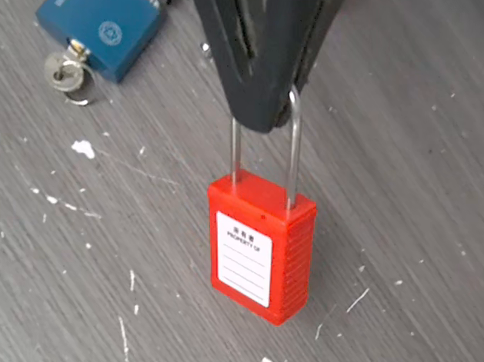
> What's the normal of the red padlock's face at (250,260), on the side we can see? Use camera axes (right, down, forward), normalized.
(-0.60, 0.34, -0.73)
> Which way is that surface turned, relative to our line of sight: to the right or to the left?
Left
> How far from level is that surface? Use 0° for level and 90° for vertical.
61 deg
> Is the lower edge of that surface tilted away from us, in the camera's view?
Yes
